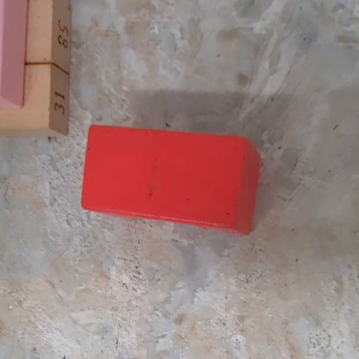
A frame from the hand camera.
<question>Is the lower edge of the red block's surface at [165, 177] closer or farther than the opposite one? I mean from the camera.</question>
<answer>closer</answer>
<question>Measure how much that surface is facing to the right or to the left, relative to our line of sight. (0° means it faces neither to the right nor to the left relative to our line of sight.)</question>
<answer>left by 22°</answer>
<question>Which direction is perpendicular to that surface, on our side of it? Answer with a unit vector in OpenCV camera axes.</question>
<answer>(-0.34, -0.14, -0.93)</answer>
